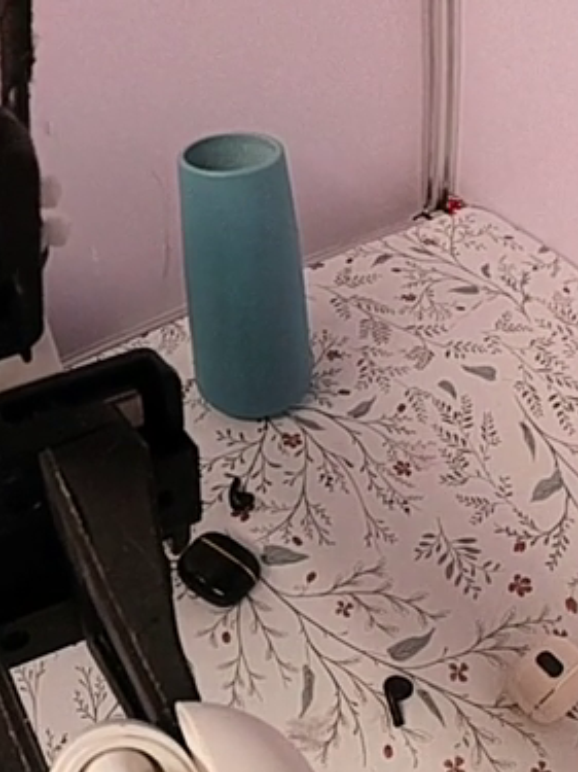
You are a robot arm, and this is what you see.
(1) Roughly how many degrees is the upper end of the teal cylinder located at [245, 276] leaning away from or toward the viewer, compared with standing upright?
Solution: 4° away from the viewer
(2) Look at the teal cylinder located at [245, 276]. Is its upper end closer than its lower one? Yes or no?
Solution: yes
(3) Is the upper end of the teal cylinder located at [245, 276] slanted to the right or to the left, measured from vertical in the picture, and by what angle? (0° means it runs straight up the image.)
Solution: 6° to the left
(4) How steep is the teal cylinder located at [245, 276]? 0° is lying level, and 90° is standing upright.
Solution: 86°
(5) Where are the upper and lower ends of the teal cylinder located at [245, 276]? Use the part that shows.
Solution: [228, 133] and [258, 419]
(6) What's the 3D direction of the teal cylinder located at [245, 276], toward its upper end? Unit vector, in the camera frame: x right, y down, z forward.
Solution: x=-0.03, y=-0.77, z=-0.64
